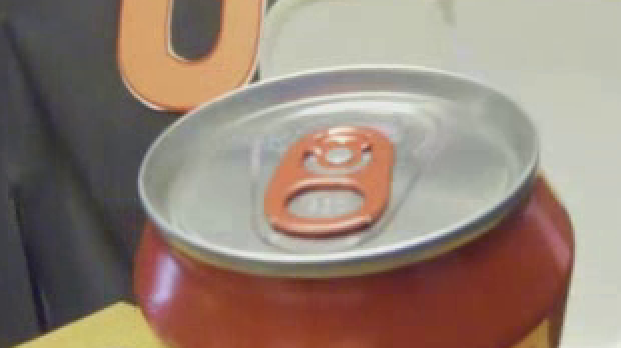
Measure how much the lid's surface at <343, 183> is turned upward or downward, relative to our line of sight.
52° up
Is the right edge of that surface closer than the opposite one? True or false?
true
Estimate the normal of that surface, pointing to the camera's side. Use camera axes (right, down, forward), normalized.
x=-0.17, y=-0.79, z=-0.58
